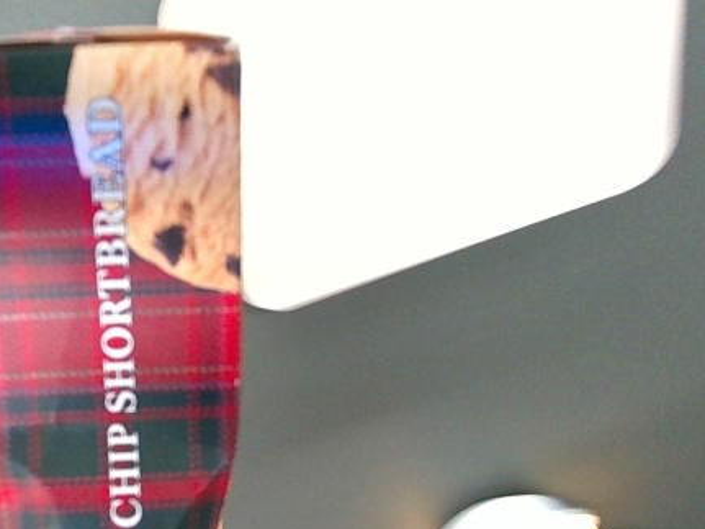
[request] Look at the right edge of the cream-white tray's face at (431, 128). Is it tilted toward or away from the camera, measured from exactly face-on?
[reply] away
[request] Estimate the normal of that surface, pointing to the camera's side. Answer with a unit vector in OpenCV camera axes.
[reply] [0.30, 0.26, -0.92]
